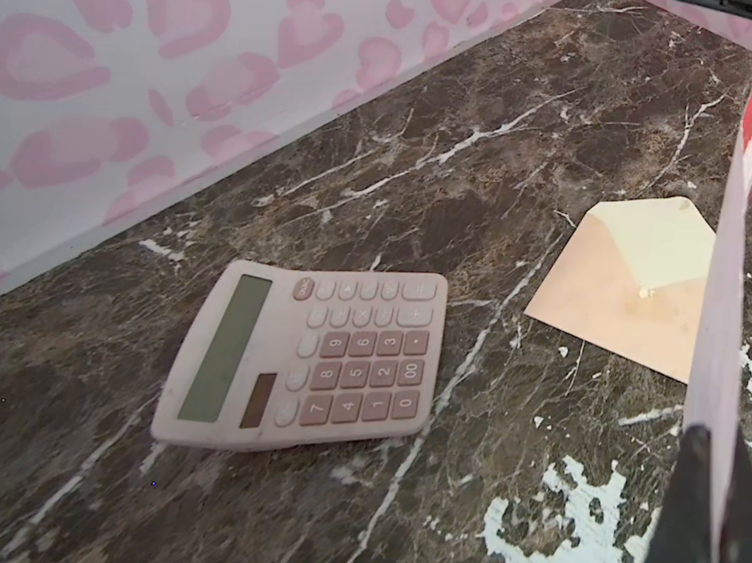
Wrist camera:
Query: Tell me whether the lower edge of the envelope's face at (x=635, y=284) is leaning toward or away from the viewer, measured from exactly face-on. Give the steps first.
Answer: Normal (right, down, forward): [-0.22, -0.59, -0.78]
Result: Toward
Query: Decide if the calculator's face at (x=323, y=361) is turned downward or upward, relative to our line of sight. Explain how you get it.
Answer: Normal (right, down, forward): [-0.09, -0.59, -0.80]
Result: Up
